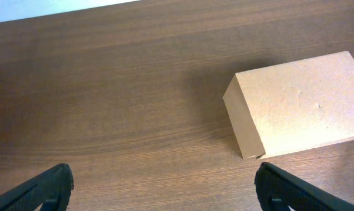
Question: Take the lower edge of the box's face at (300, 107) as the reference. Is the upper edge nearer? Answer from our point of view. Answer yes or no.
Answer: No.

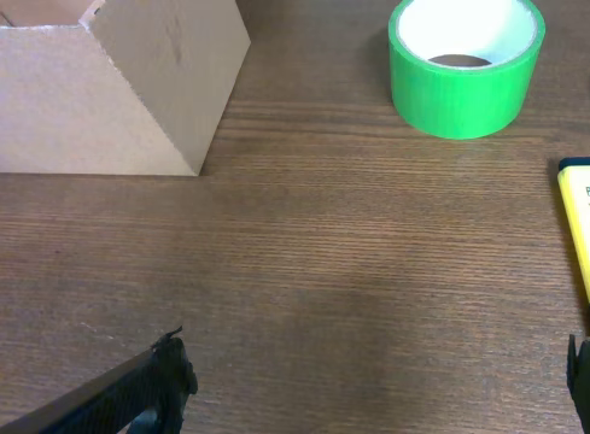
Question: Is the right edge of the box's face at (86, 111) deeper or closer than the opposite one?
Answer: Closer.

